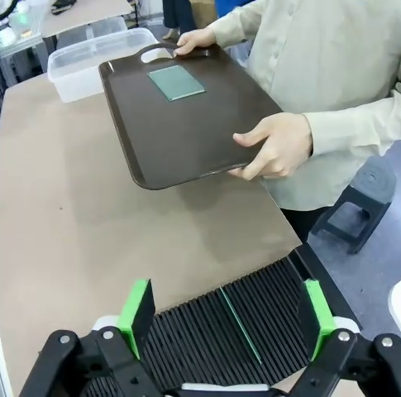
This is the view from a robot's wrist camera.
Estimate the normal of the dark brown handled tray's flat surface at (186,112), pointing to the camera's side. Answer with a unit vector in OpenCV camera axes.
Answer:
[0.01, -0.57, -0.82]
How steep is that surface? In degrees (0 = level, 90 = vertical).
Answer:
0 degrees.
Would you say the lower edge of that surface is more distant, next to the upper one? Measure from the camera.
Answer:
No.
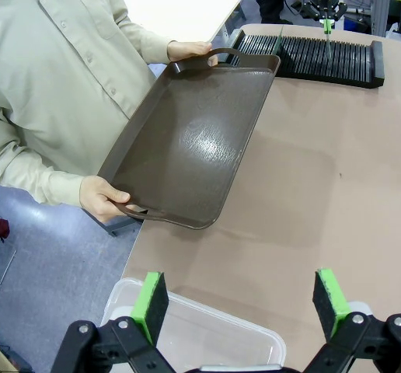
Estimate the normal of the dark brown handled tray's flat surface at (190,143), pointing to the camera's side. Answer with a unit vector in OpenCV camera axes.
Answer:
[-0.38, -0.42, -0.82]
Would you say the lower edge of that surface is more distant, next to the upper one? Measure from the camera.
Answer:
No.
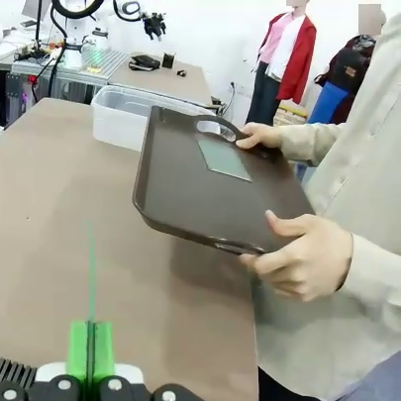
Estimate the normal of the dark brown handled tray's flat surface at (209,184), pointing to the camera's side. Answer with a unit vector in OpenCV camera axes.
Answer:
[0.34, -0.81, -0.48]
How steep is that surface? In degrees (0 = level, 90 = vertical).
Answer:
1 degree.
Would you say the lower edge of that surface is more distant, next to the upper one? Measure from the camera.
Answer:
No.
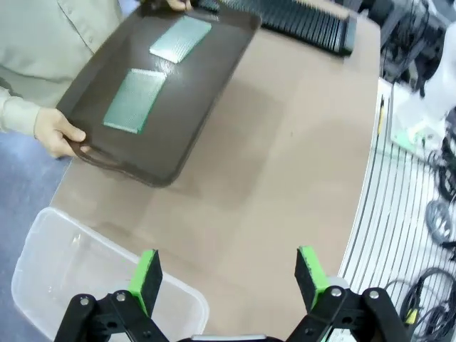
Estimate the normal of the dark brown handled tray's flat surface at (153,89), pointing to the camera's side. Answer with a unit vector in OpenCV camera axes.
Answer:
[-0.02, -0.28, -0.96]
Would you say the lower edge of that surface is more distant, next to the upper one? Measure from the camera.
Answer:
No.
